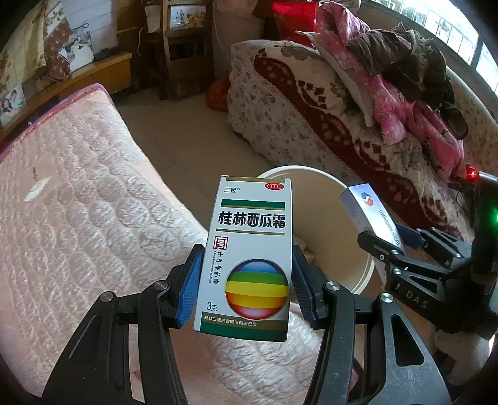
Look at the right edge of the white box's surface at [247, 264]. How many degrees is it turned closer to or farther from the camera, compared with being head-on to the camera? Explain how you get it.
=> Normal (right, down, forward): (-0.05, -0.50, -0.86)
Result: Closer to the camera by 3°.
